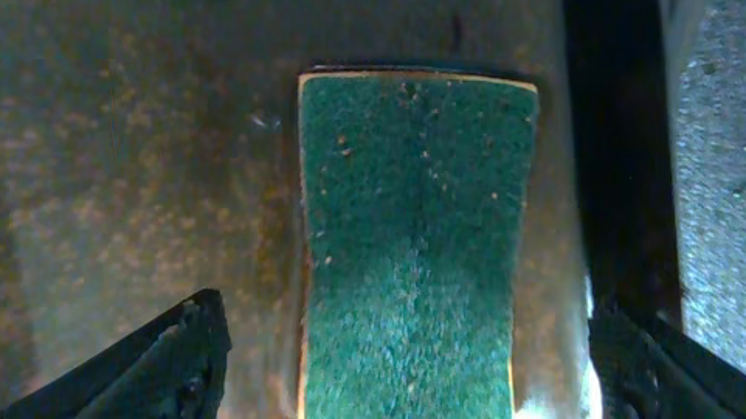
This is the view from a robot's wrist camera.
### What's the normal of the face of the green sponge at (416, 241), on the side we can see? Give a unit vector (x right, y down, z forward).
(-0.01, 0.18, -0.98)

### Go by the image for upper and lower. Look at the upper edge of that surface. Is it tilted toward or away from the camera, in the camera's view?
toward

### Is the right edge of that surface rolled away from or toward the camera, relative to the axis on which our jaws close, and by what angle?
3 degrees away

